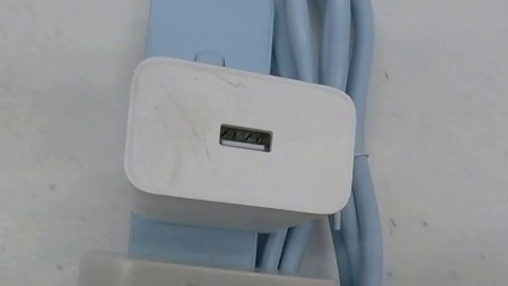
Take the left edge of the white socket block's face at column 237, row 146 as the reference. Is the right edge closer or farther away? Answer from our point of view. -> Farther away
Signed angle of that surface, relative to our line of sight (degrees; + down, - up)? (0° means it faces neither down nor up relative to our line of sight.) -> -15
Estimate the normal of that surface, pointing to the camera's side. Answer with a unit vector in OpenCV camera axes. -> (0.19, -0.26, -0.95)
